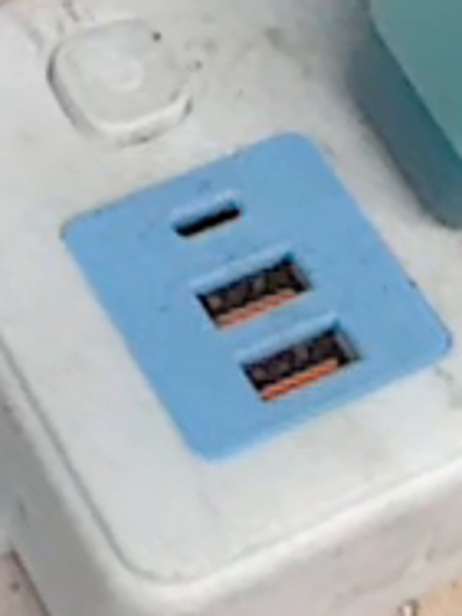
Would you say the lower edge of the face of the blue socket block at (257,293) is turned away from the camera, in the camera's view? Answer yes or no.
No

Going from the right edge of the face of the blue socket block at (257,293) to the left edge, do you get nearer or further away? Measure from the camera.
Nearer

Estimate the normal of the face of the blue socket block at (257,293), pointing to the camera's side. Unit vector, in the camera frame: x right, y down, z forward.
(0.14, -0.56, -0.81)

